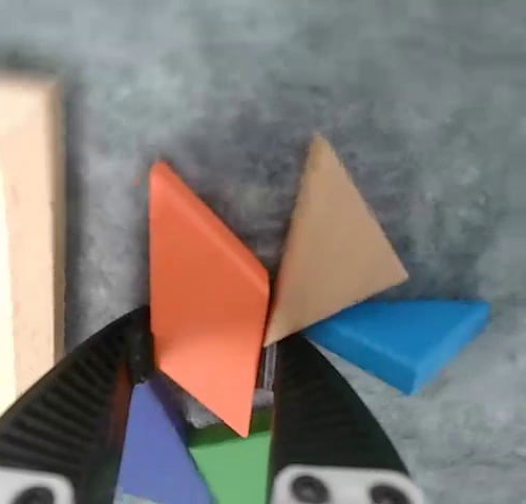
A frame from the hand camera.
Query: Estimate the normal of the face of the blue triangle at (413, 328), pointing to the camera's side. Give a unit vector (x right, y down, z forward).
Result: (-0.08, -0.88, -0.47)
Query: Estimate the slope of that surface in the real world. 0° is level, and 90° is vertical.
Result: 85 degrees
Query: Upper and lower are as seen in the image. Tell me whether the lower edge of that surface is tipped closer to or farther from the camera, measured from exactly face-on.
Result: closer
